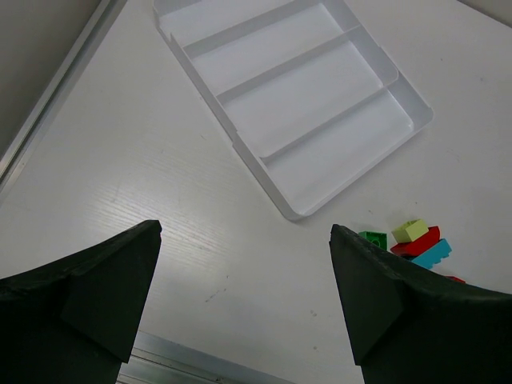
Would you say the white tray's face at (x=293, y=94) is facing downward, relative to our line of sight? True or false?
False
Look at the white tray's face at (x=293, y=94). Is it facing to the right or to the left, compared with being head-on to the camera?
To the right
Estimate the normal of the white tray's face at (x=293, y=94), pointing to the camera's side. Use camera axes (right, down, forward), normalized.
[0.20, -0.23, -0.95]
